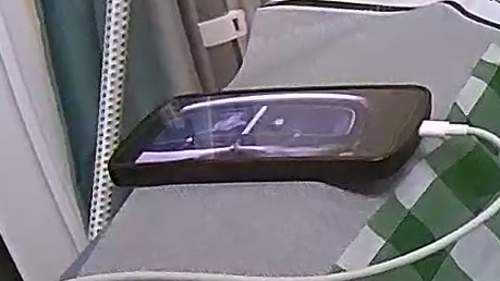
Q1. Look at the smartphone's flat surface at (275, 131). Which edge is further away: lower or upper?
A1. upper

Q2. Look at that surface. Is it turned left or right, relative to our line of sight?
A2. left

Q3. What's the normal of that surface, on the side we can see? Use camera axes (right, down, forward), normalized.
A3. (-0.21, -0.87, -0.45)

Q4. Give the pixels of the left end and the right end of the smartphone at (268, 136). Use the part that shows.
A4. (110, 145) and (430, 135)

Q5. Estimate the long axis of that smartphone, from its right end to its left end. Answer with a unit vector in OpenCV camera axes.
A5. (-0.91, -0.01, 0.42)

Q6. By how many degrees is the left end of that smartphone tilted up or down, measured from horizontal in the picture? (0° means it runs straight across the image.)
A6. down by 2 degrees

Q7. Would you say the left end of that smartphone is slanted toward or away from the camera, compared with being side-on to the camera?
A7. away

